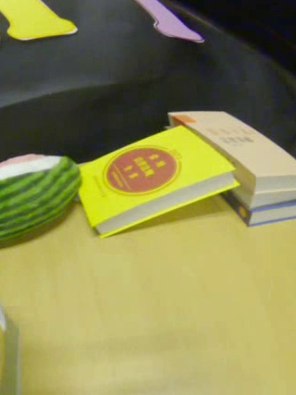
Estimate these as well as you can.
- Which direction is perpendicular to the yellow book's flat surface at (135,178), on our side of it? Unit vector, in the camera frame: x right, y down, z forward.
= x=-0.28, y=-0.66, z=-0.69
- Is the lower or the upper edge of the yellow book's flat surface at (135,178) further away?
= upper
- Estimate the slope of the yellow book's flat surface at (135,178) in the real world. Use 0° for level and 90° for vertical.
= 18°
